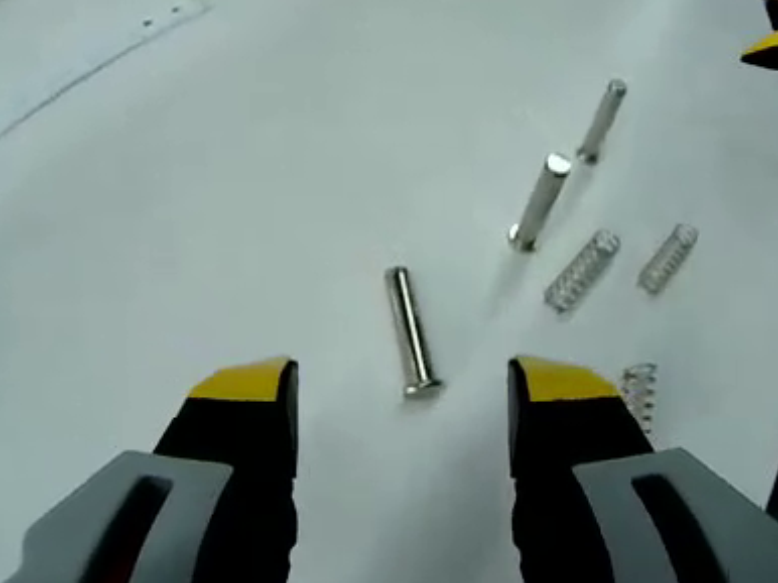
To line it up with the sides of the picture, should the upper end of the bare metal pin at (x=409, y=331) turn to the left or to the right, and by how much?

Turn it 13 deg right.

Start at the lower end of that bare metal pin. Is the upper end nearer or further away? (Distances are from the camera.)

Further away.

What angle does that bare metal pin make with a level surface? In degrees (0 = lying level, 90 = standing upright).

7 deg.

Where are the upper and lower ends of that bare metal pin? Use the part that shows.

(x=394, y=267) and (x=423, y=396)

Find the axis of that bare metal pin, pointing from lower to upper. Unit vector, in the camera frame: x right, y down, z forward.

(-0.17, -0.83, 0.54)

